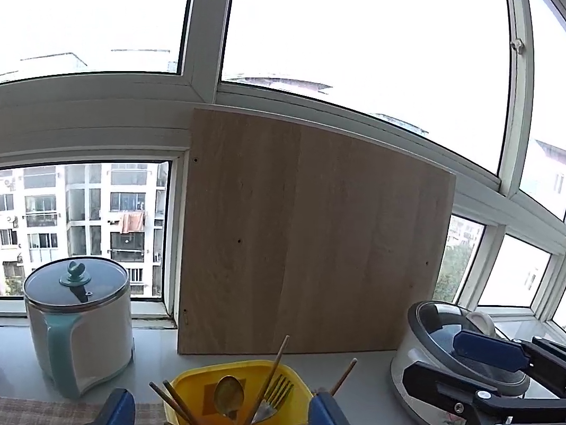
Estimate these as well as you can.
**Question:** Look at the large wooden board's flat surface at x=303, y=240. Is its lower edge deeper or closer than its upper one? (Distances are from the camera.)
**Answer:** deeper

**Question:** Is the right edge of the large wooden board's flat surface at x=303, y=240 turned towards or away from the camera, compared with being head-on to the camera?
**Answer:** away from the camera

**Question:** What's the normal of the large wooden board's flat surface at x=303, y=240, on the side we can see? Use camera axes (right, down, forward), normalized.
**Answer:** x=0.34, y=0.11, z=-0.93

